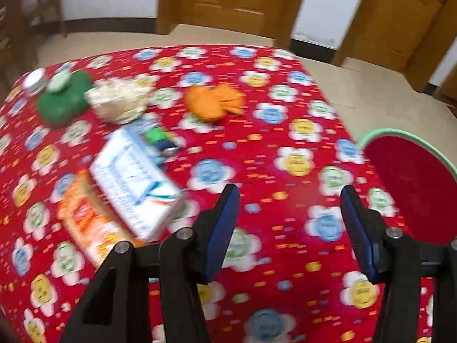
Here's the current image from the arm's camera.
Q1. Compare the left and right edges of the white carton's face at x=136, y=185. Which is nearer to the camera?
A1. right

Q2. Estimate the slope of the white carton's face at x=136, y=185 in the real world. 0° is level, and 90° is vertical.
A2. 25°

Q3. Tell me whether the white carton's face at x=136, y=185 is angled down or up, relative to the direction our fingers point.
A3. up

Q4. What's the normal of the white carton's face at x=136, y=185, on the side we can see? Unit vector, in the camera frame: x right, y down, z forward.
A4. [-0.24, -0.23, -0.94]

